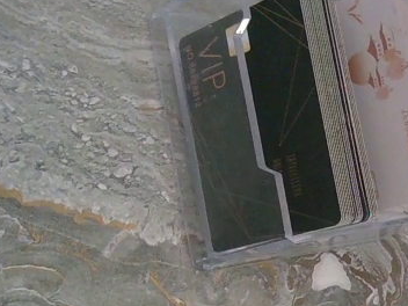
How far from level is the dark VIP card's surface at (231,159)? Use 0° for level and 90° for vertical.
74 degrees
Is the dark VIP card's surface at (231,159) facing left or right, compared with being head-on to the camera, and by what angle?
52 degrees left
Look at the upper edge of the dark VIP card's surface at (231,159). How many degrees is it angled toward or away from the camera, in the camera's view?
6 degrees away from the camera
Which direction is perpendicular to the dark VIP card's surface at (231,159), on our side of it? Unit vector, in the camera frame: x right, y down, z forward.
x=-0.82, y=-0.07, z=-0.57
